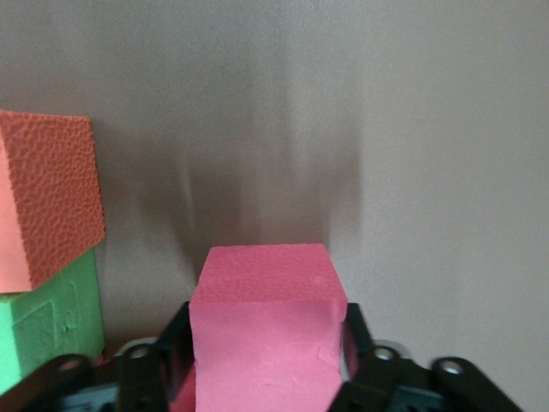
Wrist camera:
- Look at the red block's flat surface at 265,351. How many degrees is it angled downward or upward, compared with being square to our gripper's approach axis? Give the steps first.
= Normal (right, down, forward): x=0.05, y=0.26, z=-0.96
Fingers: x=0.05, y=-0.11, z=0.99
Result: Down by 9 deg
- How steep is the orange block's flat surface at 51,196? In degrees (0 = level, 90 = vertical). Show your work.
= Normal (right, down, forward): x=1.00, y=-0.04, z=0.02
Up: x=0.03, y=0.24, z=-0.97
Result: 90 deg
